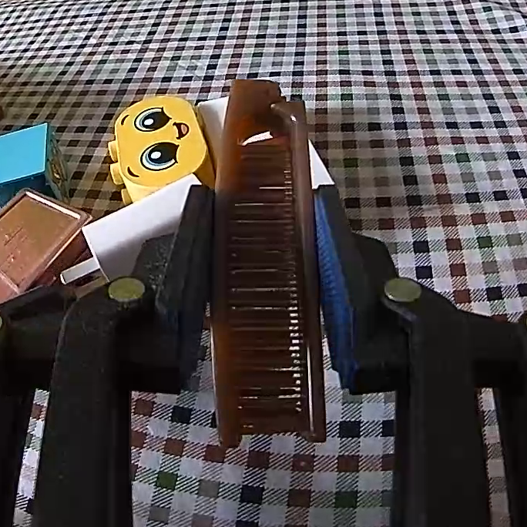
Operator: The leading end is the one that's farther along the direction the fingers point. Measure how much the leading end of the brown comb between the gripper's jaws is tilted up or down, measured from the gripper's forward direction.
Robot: 35° up
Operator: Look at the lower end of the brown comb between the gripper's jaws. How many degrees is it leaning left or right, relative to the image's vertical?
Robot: 1° right
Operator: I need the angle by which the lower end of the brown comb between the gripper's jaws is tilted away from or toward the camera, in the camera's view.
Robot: 20° toward the camera
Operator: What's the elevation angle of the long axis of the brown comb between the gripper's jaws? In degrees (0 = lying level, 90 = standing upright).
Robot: 16°
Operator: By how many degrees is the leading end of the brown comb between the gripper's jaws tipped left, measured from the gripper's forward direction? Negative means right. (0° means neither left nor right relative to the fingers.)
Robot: 0
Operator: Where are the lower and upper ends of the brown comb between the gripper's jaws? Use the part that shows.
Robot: 267,446 and 263,79
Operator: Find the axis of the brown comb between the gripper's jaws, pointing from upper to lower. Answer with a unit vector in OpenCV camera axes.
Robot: (0.01, 0.95, -0.30)
